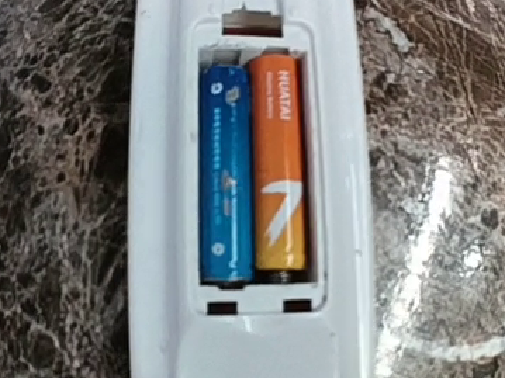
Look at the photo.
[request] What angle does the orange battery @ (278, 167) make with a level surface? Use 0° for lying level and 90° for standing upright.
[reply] 0 deg.
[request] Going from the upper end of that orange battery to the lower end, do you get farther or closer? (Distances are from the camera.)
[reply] Closer.
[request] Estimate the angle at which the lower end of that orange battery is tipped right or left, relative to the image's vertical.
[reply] 2 deg right.
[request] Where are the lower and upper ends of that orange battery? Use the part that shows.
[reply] (281, 280) and (274, 54)
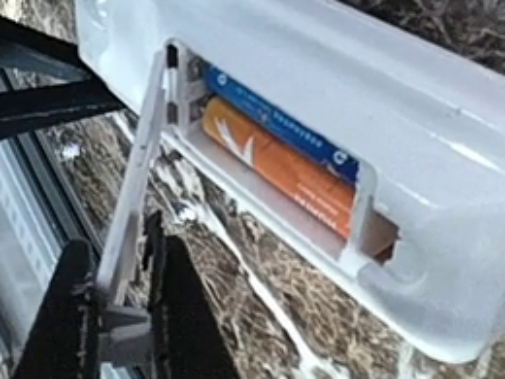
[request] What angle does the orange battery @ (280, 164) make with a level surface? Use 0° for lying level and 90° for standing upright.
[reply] 5 deg.
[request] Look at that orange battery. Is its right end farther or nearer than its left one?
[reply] Nearer.
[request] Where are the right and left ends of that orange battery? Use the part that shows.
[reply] (358, 219) and (203, 108)
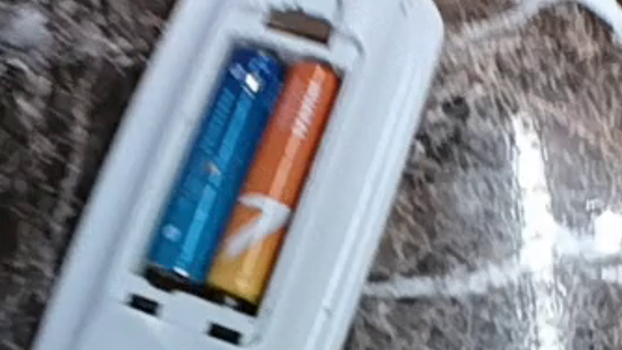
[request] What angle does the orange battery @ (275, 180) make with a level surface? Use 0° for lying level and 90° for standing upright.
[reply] 2 deg.
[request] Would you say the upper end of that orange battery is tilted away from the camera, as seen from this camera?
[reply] Yes.
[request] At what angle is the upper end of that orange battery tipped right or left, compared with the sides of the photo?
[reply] 23 deg right.
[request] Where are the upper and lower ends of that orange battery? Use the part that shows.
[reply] (323, 64) and (227, 297)
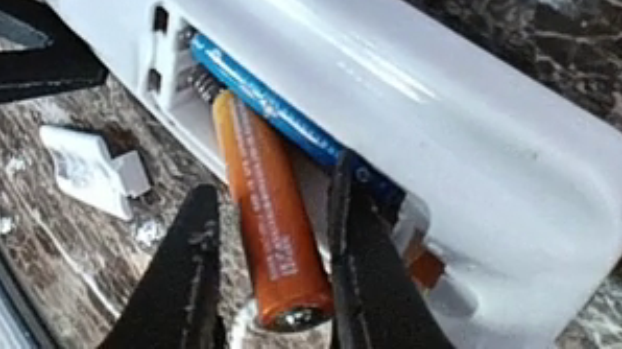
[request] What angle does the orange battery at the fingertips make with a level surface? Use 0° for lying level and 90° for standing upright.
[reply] 30 deg.
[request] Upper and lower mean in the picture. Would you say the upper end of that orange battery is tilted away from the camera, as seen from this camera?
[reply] Yes.
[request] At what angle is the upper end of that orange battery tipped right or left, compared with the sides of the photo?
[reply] 17 deg left.
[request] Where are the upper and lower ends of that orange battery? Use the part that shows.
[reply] (232, 86) and (305, 328)
